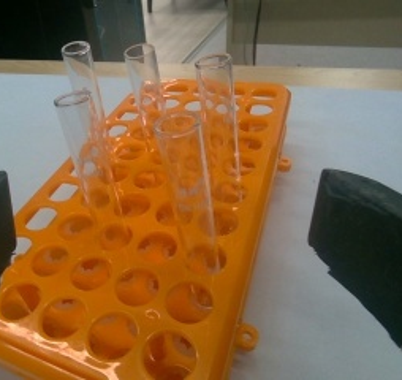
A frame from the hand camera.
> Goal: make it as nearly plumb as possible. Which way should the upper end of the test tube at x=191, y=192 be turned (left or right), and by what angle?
Turn it 8° right.
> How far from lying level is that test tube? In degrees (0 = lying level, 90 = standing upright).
75°.
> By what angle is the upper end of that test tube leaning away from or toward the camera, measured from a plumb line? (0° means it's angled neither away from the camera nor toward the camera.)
13° away from the camera.
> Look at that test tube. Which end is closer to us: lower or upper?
The upper end.
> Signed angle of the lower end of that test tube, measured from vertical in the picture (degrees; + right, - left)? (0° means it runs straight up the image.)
11
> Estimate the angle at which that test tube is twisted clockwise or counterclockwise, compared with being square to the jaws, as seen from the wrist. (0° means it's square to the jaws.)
14° counterclockwise.
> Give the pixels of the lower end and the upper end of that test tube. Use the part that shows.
x=206, y=274 and x=175, y=111
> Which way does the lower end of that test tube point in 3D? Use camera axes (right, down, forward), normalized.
[0.15, 0.87, 0.47]
